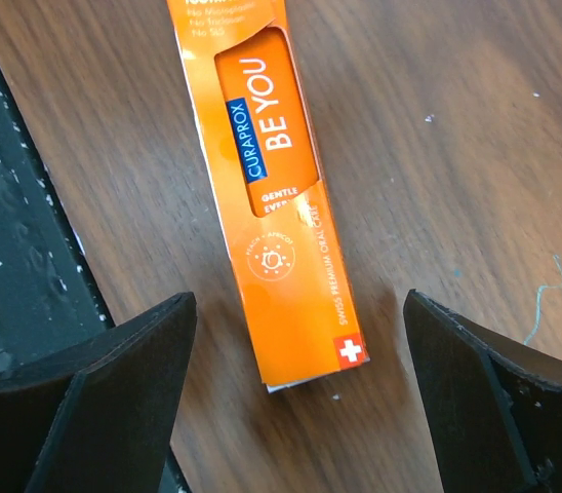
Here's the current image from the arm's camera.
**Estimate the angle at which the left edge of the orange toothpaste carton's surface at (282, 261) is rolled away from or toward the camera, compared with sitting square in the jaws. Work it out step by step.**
Normal (right, down, forward): x=-0.10, y=-0.10, z=-0.99
Line between the fingertips: x=1.00, y=0.00, z=-0.06
Result: Away by 2°

